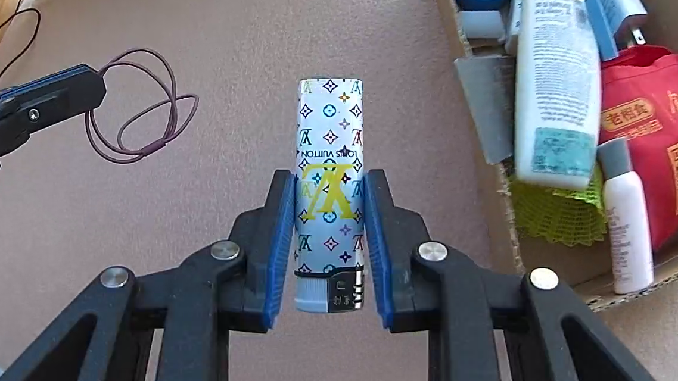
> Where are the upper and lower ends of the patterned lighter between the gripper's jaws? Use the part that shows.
(326,78) and (334,312)
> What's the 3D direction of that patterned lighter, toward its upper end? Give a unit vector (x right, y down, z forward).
x=-0.04, y=-1.00, z=0.03
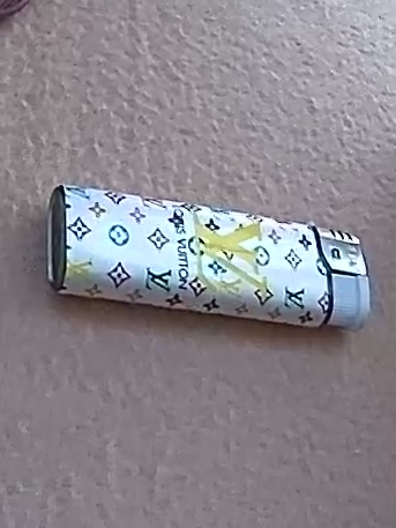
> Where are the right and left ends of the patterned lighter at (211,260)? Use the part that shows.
(371,289) and (46,234)
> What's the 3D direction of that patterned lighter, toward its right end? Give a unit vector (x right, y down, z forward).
x=0.89, y=0.13, z=0.43
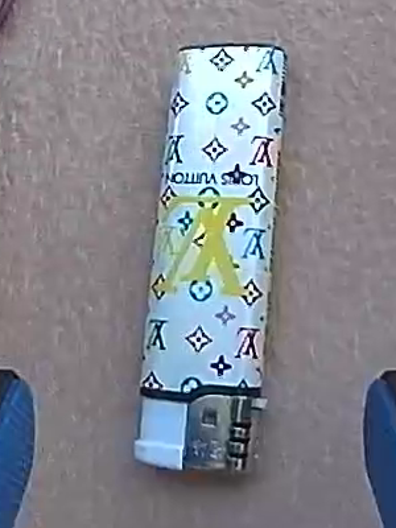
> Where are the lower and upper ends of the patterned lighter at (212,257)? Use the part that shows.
(187,471) and (236,42)
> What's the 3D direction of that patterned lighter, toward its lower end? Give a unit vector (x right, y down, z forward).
x=-0.11, y=0.99, z=-0.06
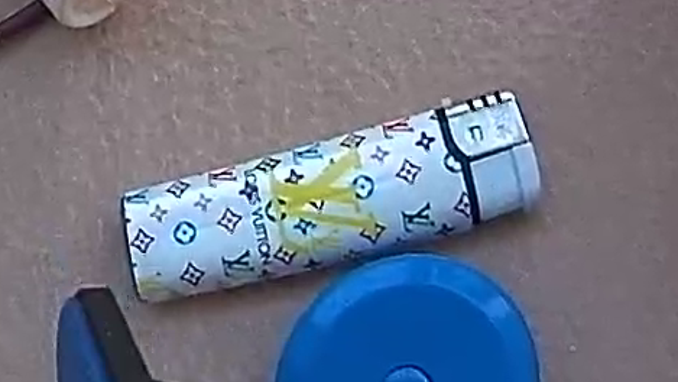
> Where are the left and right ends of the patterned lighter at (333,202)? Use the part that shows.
(128,256) and (532,140)
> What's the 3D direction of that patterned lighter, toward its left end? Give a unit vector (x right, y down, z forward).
x=-0.96, y=0.26, z=0.05
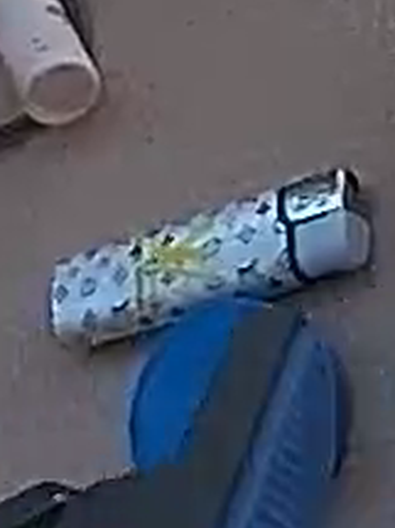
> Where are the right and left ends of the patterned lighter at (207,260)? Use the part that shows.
(368,208) and (46,311)
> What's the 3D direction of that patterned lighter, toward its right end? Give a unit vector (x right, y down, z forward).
x=0.81, y=-0.26, z=-0.53
